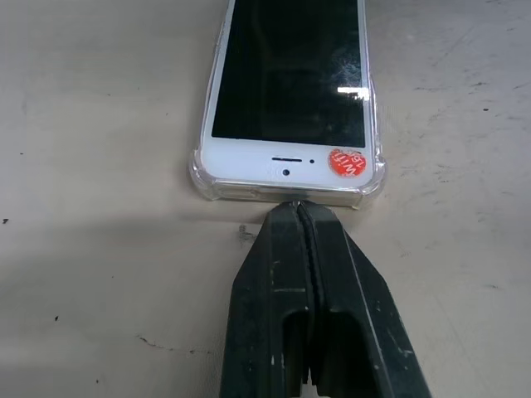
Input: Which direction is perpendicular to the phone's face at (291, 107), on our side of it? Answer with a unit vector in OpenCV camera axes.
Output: [-0.01, -0.41, -0.91]
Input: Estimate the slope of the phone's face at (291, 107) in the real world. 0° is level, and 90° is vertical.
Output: 3 degrees
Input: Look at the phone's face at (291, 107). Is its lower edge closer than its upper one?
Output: yes
